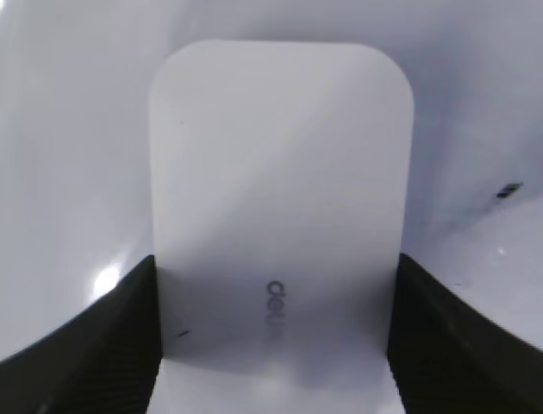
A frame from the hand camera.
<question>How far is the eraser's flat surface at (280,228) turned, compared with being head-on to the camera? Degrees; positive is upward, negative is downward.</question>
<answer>-20</answer>
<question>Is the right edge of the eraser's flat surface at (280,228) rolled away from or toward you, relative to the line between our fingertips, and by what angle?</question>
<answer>1 deg toward me</answer>
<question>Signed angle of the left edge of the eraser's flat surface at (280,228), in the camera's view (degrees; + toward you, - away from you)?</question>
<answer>1</answer>
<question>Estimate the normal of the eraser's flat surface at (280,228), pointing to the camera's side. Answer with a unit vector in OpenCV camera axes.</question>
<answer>x=-0.01, y=0.29, z=-0.96</answer>
